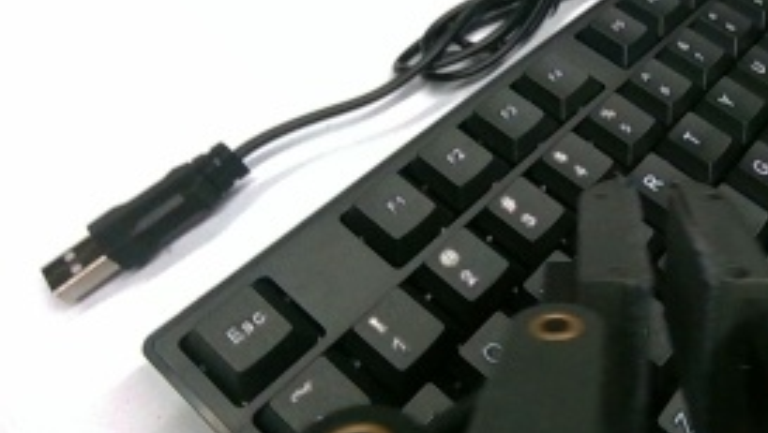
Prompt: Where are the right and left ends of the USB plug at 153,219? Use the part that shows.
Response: 238,156 and 54,292

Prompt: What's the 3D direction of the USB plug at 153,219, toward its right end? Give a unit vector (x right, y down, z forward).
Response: (0.71, -0.68, 0.19)

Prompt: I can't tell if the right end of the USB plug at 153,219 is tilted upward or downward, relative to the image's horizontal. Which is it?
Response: Upward.

